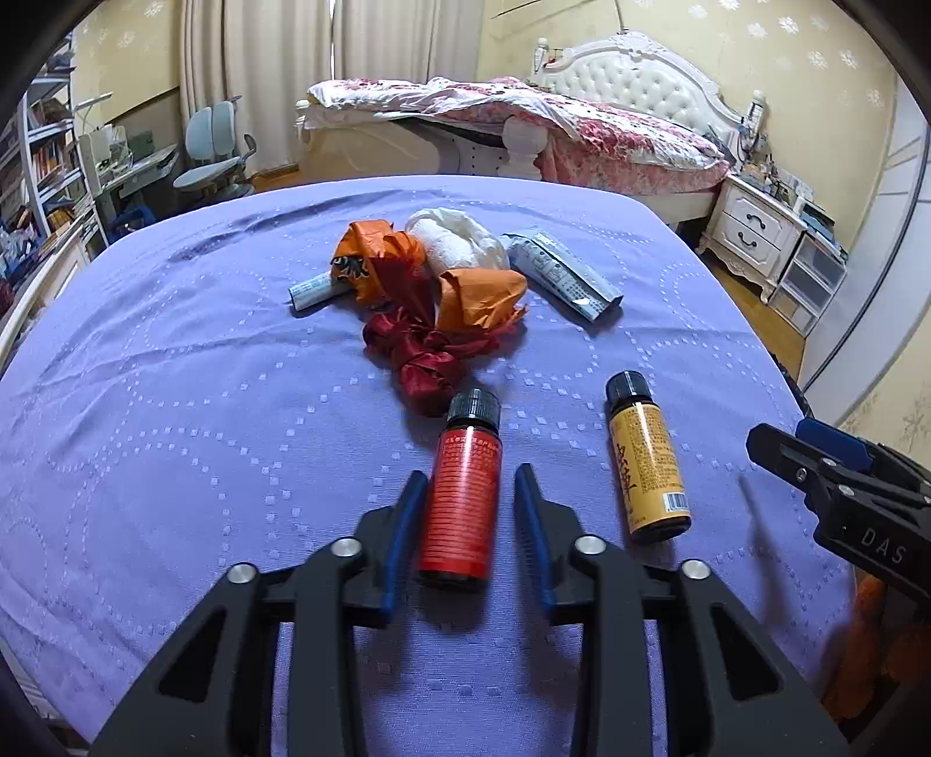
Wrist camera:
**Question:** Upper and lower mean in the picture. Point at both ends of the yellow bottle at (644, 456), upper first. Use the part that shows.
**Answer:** (618, 373) and (663, 541)

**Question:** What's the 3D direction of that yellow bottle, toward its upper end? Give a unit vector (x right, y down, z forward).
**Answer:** (0.03, -0.73, 0.68)

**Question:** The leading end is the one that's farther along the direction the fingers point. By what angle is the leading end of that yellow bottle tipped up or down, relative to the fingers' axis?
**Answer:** 34° up

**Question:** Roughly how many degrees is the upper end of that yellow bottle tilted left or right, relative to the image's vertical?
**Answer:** 15° left

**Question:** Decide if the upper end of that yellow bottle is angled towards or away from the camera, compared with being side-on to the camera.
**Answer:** away from the camera

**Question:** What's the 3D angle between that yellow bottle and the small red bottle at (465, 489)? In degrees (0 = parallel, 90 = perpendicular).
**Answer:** 6°

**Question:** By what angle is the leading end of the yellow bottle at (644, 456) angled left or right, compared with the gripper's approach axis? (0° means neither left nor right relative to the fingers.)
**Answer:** 2° right

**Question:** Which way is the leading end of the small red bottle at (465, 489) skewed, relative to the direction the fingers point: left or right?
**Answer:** right

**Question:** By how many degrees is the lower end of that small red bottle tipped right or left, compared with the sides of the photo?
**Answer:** 8° left

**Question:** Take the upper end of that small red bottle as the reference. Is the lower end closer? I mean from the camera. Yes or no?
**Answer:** yes

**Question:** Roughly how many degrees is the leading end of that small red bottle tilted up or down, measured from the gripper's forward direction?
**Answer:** 35° up

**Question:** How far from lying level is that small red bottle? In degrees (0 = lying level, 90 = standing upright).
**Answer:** 1°

